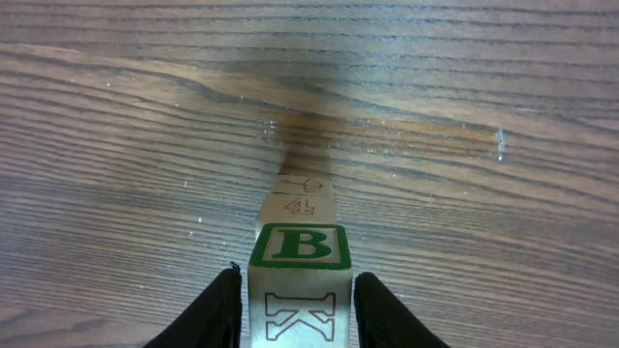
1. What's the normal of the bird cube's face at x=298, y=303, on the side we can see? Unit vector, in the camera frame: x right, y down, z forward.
[0.00, 0.14, -0.99]
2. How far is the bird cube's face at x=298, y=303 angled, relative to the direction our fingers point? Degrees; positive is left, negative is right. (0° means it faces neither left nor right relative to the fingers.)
0
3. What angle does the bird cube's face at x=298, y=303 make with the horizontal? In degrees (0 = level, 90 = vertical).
7°
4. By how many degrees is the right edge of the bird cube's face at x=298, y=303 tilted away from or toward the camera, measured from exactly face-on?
2° toward the camera
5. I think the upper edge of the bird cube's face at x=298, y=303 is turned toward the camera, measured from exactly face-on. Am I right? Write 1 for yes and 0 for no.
1
